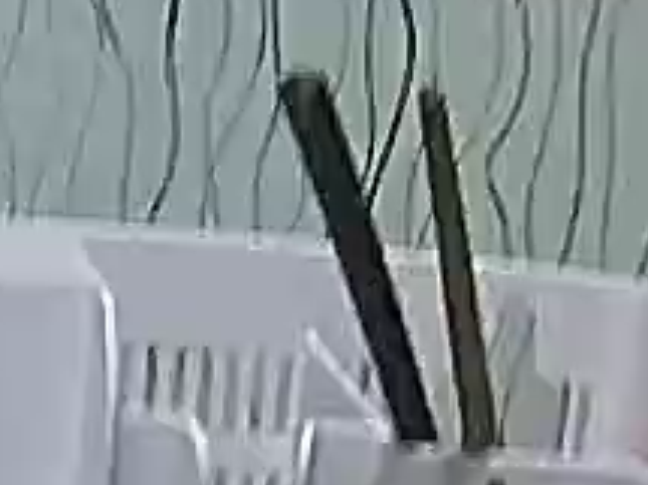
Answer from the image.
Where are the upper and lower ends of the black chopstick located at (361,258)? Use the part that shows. (297,71) and (420,447)
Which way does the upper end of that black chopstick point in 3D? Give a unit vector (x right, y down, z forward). x=-0.23, y=-0.71, z=-0.67
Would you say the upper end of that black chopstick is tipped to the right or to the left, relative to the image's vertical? left
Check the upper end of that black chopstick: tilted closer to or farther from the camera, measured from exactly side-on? closer
